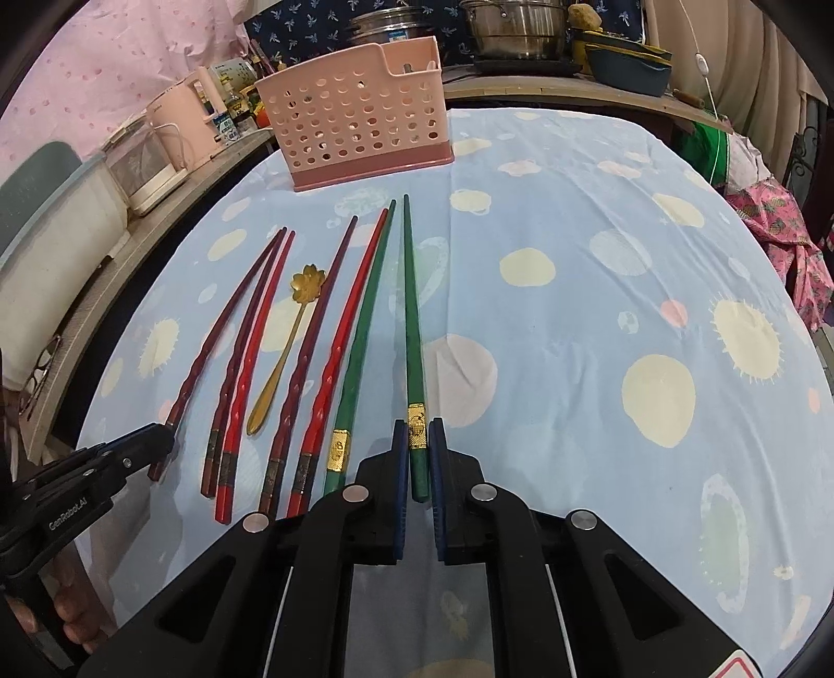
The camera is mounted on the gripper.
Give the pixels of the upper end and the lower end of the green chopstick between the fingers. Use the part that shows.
[406, 194] and [421, 502]
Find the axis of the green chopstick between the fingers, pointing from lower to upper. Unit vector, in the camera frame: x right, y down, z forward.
[-0.04, -0.74, 0.67]
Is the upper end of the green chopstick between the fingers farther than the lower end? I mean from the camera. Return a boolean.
True
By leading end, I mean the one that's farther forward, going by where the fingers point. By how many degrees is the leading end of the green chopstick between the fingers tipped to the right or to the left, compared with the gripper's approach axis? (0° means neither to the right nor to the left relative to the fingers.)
3° to the left.
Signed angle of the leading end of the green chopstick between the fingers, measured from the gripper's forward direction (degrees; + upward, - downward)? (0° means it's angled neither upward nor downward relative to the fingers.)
35
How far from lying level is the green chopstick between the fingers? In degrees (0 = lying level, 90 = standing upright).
4°.
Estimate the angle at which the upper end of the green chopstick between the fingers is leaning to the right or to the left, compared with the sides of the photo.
3° to the left.
